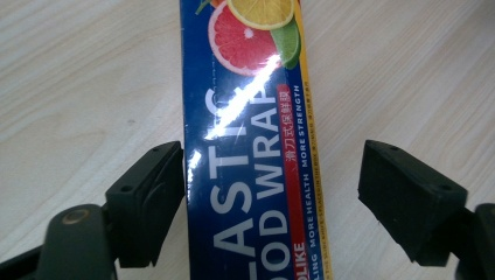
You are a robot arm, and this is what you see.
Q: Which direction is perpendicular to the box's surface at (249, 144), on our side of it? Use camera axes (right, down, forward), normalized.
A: x=0.12, y=-0.17, z=-0.98
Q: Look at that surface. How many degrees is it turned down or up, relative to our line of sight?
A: up by 9 degrees
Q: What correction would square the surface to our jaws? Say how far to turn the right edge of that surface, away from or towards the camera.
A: turn it towards the camera by 7 degrees
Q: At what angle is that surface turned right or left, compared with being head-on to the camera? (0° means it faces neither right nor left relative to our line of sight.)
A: right by 7 degrees
